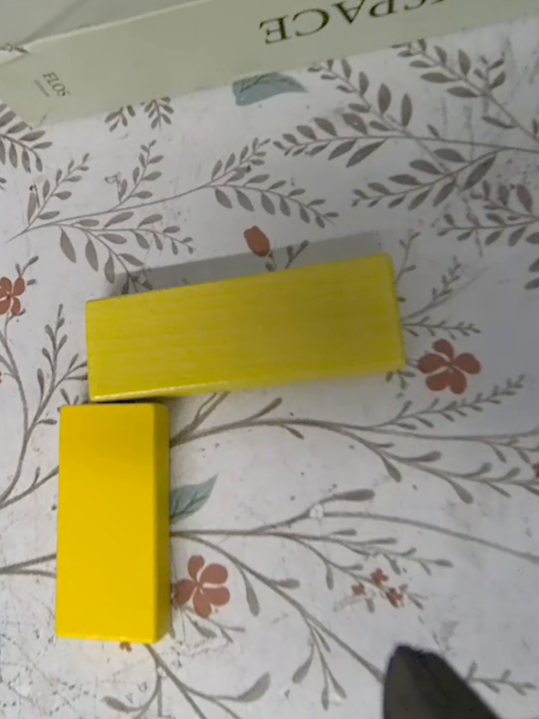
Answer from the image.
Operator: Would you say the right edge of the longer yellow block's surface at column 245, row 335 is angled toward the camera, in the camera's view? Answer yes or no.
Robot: Yes
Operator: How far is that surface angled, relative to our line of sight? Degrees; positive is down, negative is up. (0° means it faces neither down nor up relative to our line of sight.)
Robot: -9
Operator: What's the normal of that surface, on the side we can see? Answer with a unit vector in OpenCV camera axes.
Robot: [-0.13, -0.12, -0.98]
